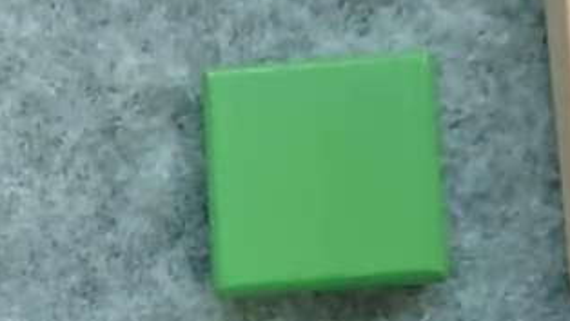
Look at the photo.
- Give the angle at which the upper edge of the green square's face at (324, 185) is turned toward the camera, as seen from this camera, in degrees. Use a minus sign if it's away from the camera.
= -12
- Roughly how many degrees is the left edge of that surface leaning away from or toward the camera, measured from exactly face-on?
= Toward by 5°
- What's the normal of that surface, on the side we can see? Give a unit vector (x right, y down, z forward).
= x=0.03, y=-0.23, z=-0.97
